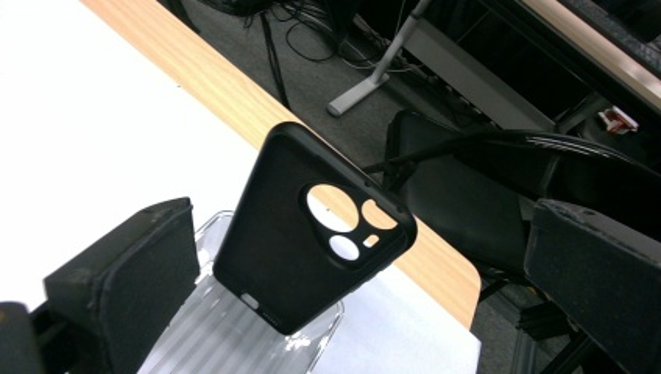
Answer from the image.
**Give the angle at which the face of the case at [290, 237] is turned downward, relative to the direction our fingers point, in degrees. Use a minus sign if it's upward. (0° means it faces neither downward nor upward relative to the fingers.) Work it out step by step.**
Normal (right, down, forward): [-0.39, 0.58, -0.72]
Fingers: [-0.01, -0.30, 0.96]
Result: 22

